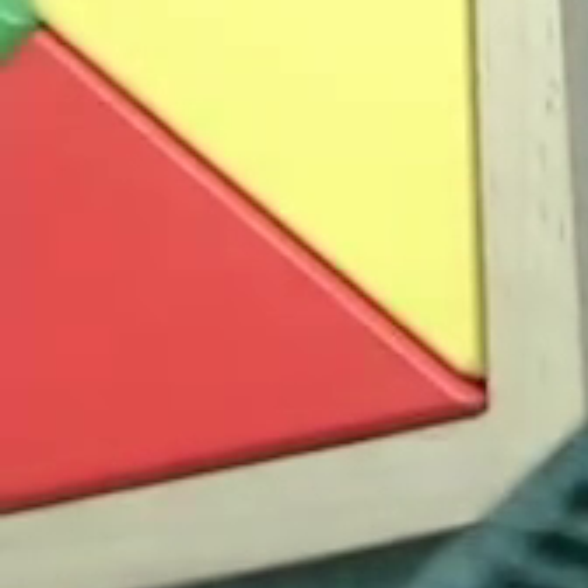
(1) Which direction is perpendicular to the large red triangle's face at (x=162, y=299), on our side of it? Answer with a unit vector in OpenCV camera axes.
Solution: (-0.58, -0.12, -0.81)
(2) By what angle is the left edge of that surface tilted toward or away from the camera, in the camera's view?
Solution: Away from the camera by 39°
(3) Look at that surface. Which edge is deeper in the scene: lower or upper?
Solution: The upper edge
